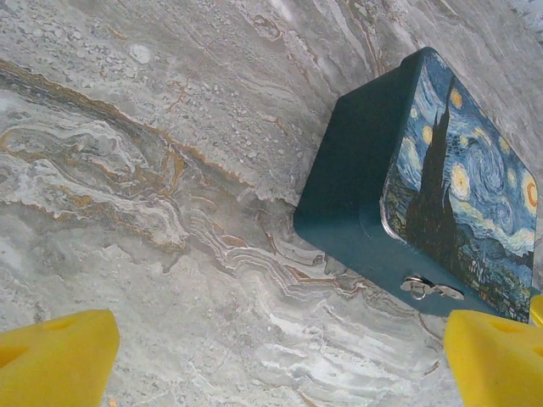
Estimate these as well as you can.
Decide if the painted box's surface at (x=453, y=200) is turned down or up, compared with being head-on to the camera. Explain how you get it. Normal (right, down, forward): (0.55, -0.12, -0.83)
Result: up
